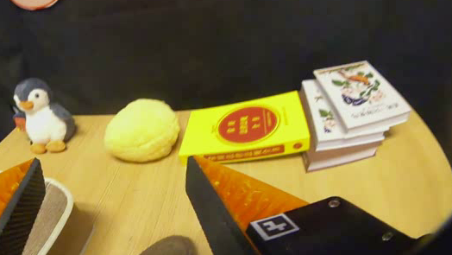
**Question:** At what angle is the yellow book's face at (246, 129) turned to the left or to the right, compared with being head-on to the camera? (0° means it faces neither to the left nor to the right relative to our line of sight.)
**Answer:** Left by 12 degrees

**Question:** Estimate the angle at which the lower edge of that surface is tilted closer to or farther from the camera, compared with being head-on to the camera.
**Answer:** Closer by 46 degrees

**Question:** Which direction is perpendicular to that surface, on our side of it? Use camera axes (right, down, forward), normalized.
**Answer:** x=-0.18, y=-0.72, z=-0.67

